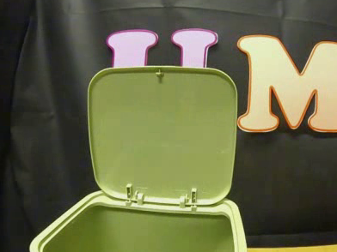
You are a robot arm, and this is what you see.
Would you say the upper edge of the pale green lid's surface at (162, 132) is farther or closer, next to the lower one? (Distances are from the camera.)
closer
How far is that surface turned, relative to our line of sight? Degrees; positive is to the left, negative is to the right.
11
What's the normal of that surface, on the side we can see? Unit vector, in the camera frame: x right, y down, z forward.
[-0.16, 0.21, -0.96]
